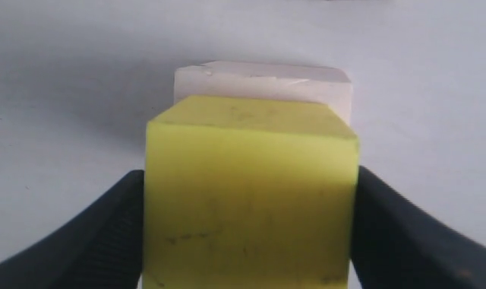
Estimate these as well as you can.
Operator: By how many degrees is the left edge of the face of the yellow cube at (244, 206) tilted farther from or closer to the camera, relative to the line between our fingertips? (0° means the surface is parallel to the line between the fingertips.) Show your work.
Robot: Normal (right, down, forward): (-0.05, 0.19, -0.98)
Line between the fingertips: (1.00, 0.02, 0.03)
Result: 4° farther from the camera
